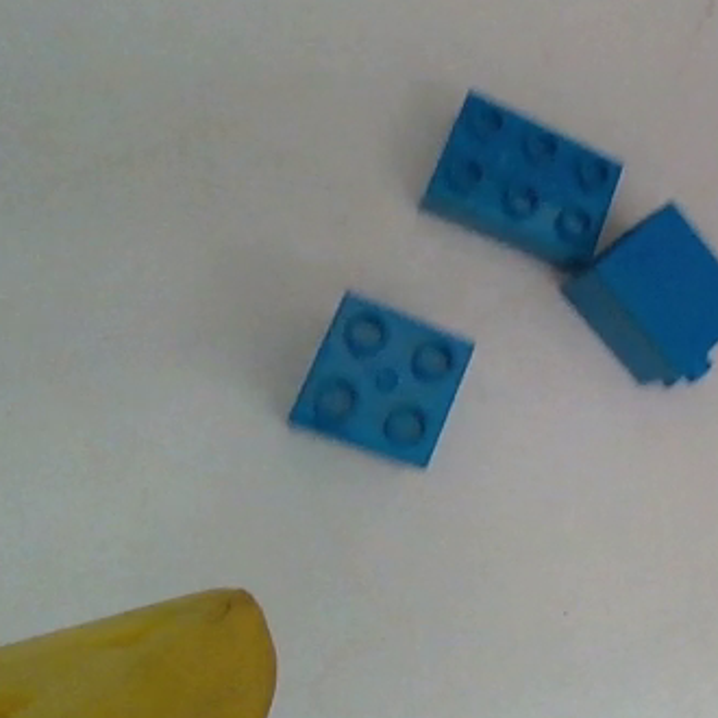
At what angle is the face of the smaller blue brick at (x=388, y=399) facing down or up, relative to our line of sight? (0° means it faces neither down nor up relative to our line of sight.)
4 degrees up
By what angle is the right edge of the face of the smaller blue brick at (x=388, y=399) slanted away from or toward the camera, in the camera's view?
5 degrees away from the camera
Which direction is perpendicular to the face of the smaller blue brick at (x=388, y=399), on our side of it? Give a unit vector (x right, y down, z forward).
x=0.06, y=-0.11, z=-0.99
